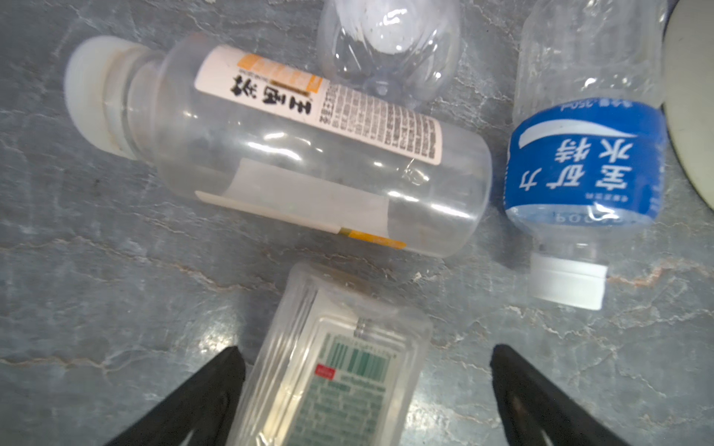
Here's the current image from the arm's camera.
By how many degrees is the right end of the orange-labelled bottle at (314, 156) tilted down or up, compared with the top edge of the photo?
Down by 16°.
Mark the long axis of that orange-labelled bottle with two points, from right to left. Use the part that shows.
(487, 206) and (64, 84)
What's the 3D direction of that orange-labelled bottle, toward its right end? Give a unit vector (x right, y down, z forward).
x=0.96, y=0.22, z=0.17
